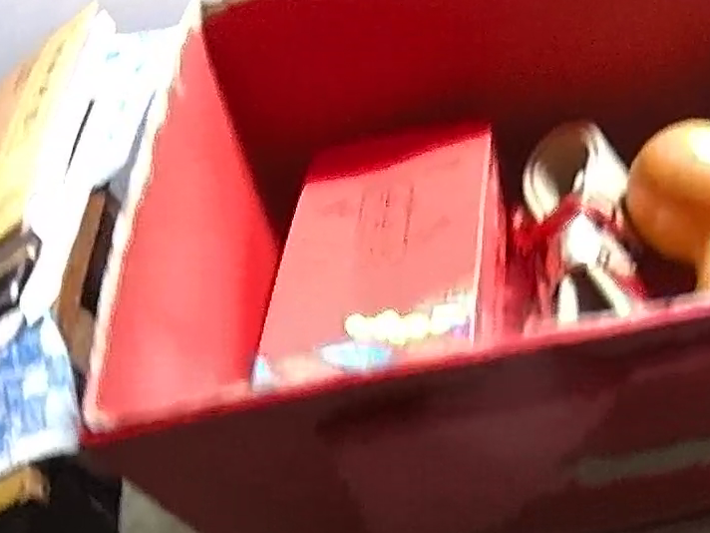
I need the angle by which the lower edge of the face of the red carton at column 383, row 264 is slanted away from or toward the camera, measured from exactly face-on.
40° toward
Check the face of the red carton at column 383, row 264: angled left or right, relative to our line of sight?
Left
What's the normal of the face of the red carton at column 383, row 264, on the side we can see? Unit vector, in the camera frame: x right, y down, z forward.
[-0.32, -0.61, -0.72]
